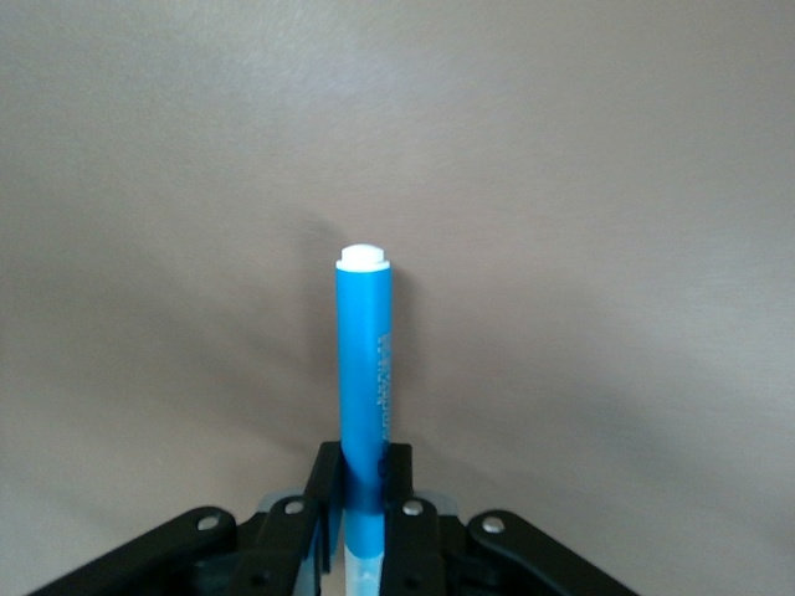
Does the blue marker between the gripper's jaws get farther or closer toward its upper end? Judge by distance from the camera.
Closer.
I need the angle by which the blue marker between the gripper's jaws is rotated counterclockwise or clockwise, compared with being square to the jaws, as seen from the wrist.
2 degrees clockwise.
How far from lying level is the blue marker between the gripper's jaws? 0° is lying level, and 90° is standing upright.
6 degrees.
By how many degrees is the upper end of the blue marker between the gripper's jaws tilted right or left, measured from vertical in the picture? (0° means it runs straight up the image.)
0 degrees.
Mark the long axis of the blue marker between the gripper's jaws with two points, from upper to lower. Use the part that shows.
(363, 245) and (363, 595)
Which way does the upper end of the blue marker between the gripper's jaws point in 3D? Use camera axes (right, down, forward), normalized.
[0.02, -0.96, -0.30]
